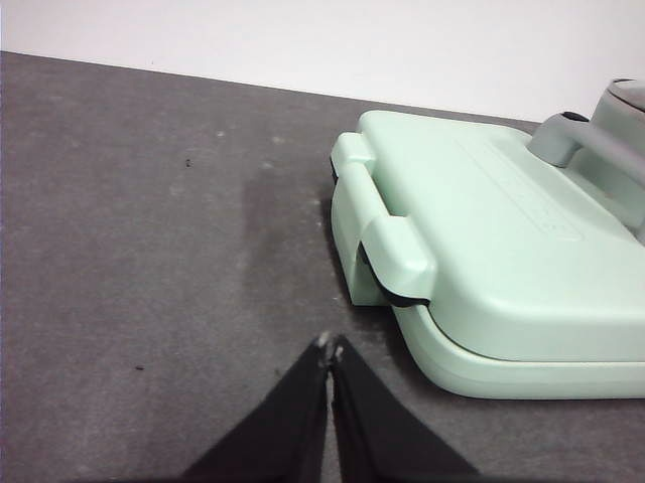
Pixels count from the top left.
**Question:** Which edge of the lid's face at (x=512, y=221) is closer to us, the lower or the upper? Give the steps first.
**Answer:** Normal (right, down, forward): [0.15, -0.81, -0.57]
Result: lower

